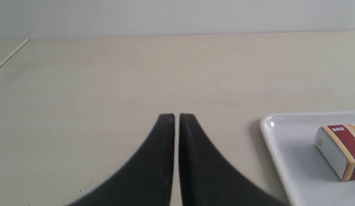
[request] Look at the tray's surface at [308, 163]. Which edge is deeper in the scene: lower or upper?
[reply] The upper edge.
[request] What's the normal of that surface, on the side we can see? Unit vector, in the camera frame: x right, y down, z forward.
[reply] [-0.04, -0.79, -0.61]
